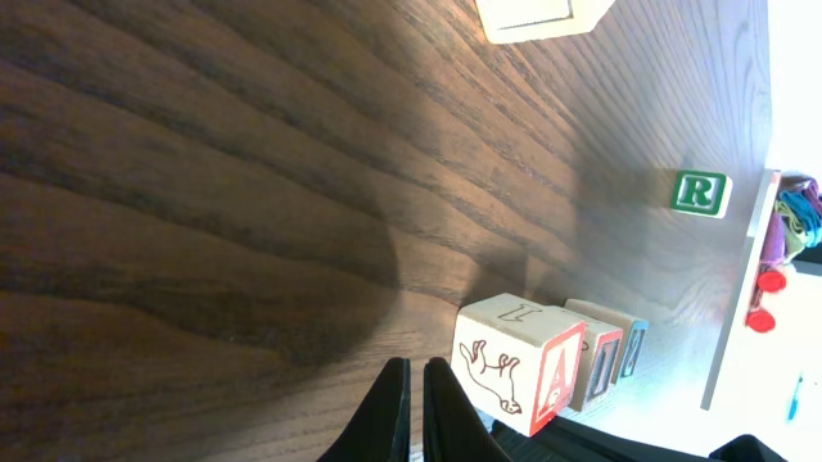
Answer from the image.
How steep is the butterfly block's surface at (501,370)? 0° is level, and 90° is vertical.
89 deg
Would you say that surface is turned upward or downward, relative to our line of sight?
downward
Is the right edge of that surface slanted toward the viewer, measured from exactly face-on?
yes
